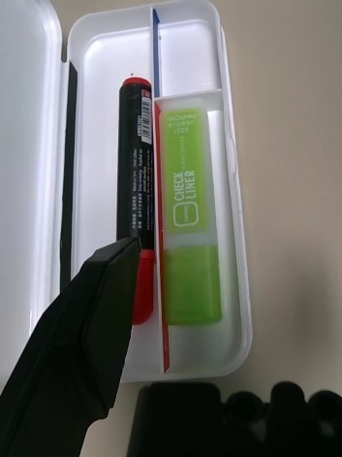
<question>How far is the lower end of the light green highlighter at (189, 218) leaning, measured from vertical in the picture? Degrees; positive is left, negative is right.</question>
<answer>-2</answer>
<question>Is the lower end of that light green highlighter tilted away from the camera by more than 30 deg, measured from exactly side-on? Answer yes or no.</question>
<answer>No.</answer>
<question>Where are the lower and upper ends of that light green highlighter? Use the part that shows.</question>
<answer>(193, 324) and (184, 109)</answer>
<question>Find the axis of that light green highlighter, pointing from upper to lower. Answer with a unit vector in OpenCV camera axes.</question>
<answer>x=0.03, y=0.96, z=-0.26</answer>
